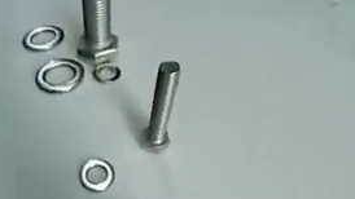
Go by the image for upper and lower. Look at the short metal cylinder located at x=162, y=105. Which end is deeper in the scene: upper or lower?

lower

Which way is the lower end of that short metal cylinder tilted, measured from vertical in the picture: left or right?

left

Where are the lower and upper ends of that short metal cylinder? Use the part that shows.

x=153, y=149 and x=170, y=61

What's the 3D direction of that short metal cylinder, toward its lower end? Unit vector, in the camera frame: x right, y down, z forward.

[-0.16, 0.65, 0.74]

